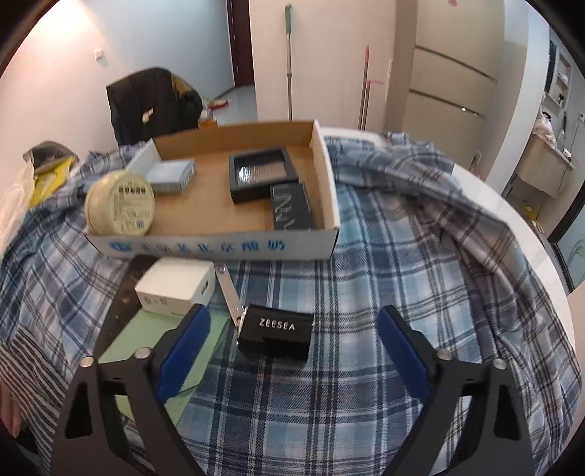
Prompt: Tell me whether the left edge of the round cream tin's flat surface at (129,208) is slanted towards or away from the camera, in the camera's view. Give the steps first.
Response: Normal (right, down, forward): [0.98, 0.03, -0.20]
Result: Towards

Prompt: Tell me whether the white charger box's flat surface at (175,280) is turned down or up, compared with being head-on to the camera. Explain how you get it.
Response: Normal (right, down, forward): [0.03, -0.88, -0.47]
Result: Up

